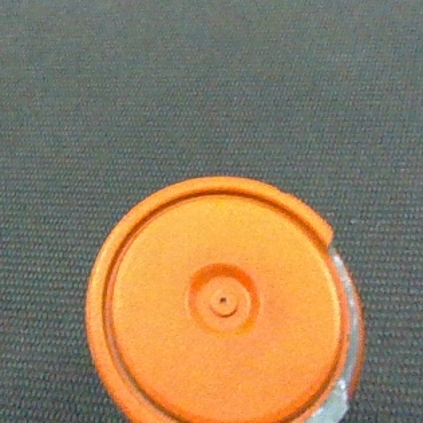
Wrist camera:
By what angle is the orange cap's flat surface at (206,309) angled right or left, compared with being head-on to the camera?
5° right.
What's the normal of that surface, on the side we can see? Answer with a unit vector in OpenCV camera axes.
(0.09, -0.30, -0.95)
